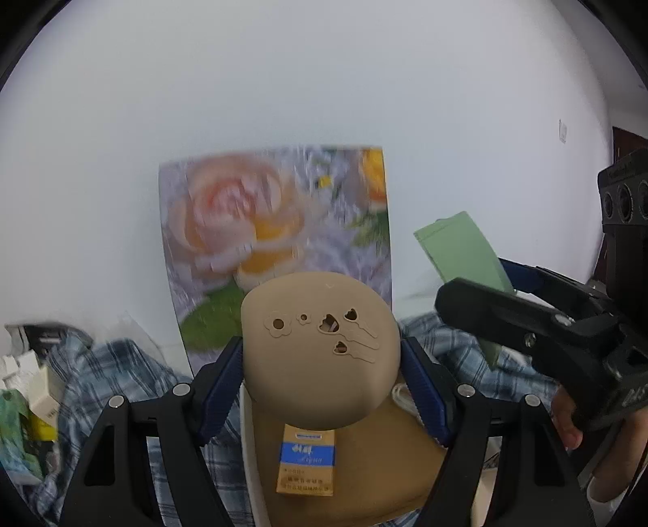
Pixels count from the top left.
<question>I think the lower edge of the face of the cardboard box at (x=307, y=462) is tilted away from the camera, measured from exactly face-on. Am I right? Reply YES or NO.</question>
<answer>NO</answer>
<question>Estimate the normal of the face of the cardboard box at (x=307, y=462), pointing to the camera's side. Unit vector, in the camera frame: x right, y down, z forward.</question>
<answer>x=0.10, y=-0.90, z=-0.42</answer>
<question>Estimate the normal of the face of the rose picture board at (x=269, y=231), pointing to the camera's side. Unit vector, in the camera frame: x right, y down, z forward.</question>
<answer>x=0.25, y=0.12, z=-0.96</answer>
